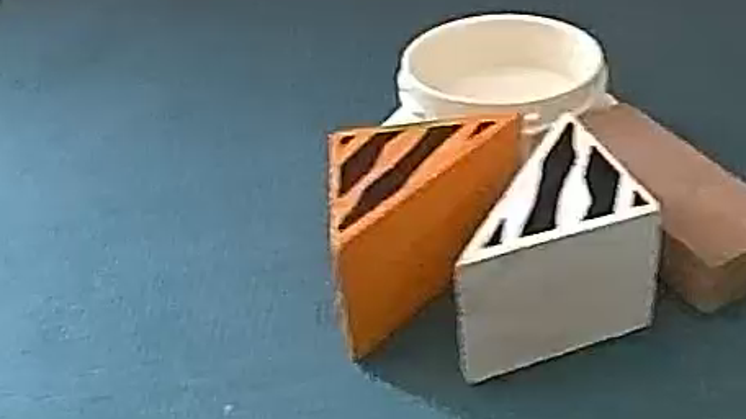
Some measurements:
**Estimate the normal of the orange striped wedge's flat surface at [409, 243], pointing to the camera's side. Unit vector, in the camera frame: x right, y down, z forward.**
(0.71, 0.30, -0.64)

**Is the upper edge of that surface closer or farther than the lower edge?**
closer

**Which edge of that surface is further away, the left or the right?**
right

